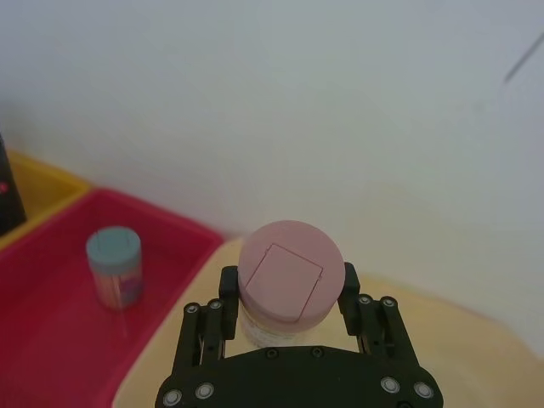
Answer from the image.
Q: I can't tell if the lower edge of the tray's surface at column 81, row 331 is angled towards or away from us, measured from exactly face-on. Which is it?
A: towards us
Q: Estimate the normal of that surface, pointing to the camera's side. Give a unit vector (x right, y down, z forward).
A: (0.21, -0.74, -0.64)
